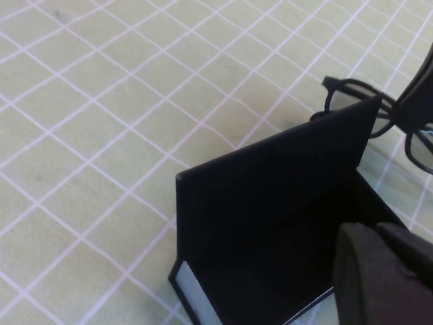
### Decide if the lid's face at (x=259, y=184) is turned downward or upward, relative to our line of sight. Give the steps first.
Normal (right, down, forward): x=0.57, y=0.54, z=-0.61
Result: Down

